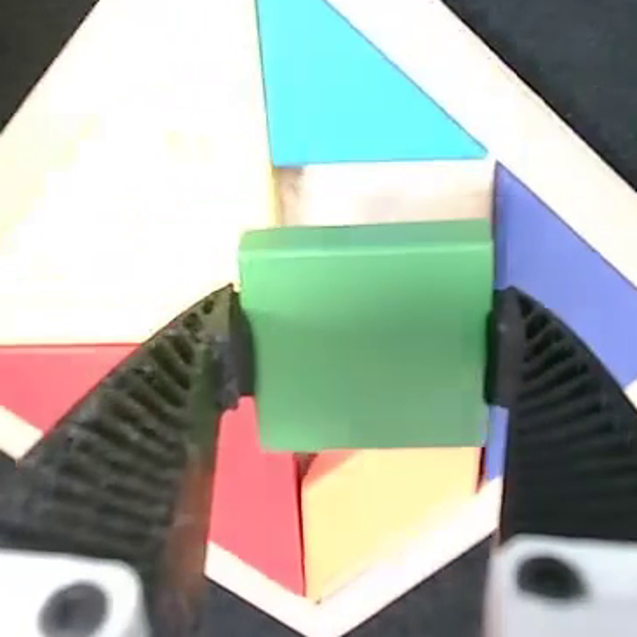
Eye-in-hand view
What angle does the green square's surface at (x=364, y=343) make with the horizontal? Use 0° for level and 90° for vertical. 2°
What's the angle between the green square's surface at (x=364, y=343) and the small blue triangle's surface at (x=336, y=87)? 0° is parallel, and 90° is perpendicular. 2°
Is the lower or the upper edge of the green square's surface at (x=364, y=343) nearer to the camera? The upper edge
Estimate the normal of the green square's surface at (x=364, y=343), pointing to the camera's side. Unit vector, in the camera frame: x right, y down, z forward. (-0.03, 0.53, -0.85)
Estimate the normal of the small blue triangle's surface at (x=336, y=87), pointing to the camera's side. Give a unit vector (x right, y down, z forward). (-0.04, 0.57, -0.82)
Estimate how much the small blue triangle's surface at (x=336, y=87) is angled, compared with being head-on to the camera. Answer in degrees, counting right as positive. -1
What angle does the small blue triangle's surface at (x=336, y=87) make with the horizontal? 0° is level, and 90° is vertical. 2°
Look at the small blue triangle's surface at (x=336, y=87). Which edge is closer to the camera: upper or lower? The upper edge
